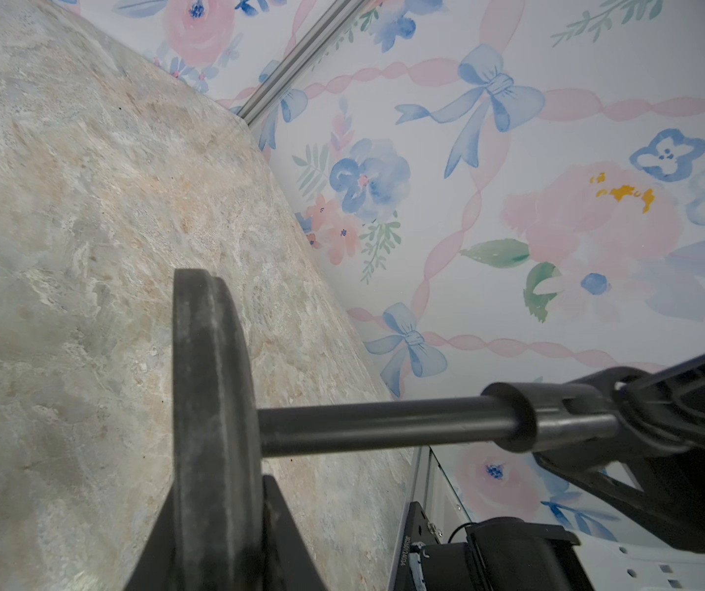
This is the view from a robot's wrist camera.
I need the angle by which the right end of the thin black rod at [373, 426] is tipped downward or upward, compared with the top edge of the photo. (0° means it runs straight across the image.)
up by 5°
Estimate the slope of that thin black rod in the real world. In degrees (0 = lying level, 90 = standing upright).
41°
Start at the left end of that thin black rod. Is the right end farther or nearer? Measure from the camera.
farther
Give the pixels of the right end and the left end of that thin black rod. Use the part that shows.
[517, 415] and [259, 435]
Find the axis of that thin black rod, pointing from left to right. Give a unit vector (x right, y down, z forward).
x=0.90, y=-0.04, z=0.44
